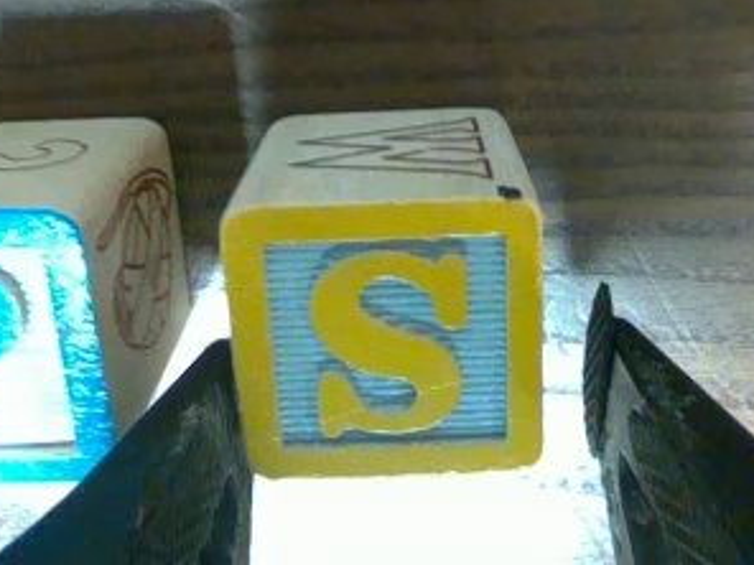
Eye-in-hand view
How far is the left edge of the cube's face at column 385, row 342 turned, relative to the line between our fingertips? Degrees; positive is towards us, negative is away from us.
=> 0
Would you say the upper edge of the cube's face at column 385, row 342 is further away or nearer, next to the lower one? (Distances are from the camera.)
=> nearer
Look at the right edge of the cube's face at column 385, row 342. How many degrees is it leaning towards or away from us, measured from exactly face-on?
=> towards us by 2 deg
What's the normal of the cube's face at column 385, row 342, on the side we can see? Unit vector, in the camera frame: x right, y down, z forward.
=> [-0.03, 0.45, -0.89]
